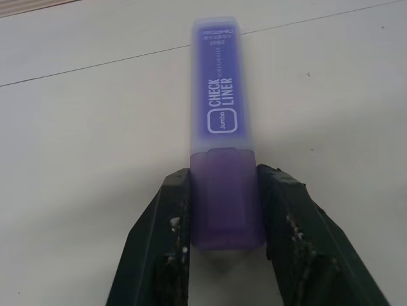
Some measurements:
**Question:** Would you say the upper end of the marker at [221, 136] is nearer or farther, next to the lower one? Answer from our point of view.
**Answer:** Farther.

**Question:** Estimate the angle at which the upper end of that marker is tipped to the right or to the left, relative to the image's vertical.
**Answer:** 3° to the left.

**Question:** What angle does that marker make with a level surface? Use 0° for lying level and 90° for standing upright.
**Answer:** 1°.

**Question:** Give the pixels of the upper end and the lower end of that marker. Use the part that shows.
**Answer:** [214, 18] and [228, 249]

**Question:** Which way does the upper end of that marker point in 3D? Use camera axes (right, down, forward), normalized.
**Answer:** [-0.02, -0.89, 0.46]

